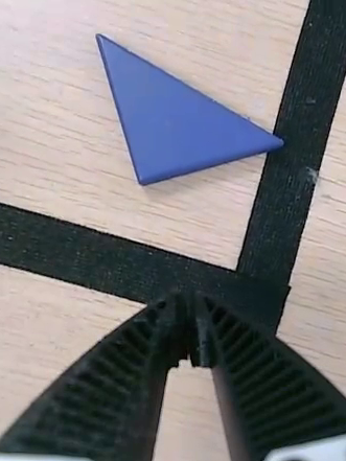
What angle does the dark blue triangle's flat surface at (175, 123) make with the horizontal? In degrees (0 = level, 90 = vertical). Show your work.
Normal (right, down, forward): x=-0.03, y=-0.01, z=-1.00
Up: x=-0.01, y=-0.02, z=-1.00
Result: 1°

